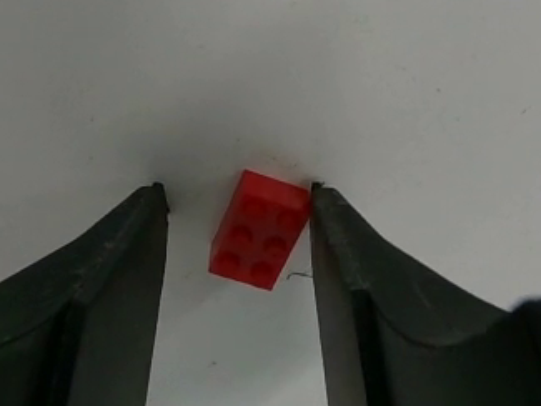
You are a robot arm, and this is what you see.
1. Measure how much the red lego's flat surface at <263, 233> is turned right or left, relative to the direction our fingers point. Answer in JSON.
{"direction": "none", "degrees": 0}
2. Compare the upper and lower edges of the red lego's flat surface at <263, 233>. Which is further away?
the lower edge
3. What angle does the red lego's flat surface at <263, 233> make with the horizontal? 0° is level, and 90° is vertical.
2°
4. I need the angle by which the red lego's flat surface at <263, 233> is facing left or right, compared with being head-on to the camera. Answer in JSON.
{"direction": "none", "degrees": 0}
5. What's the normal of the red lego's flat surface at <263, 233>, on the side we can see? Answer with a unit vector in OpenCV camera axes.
x=0.01, y=0.55, z=-0.83
